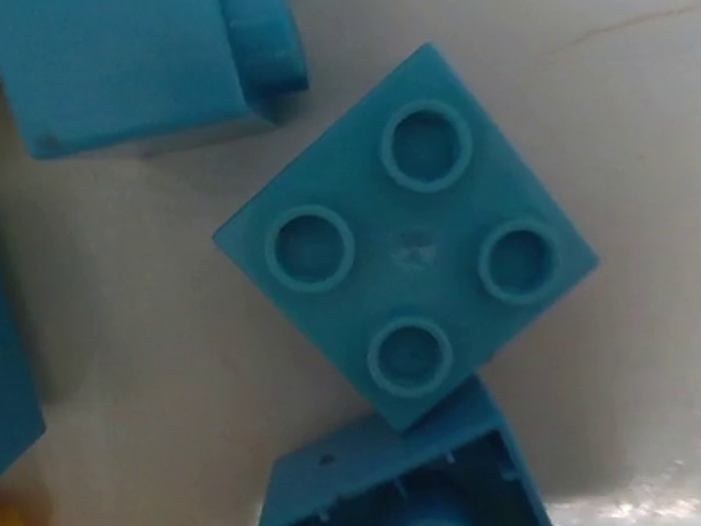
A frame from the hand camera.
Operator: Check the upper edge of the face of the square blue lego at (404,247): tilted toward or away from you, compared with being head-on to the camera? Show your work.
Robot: Normal (right, down, forward): x=0.01, y=0.16, z=-0.99
Result: Toward me
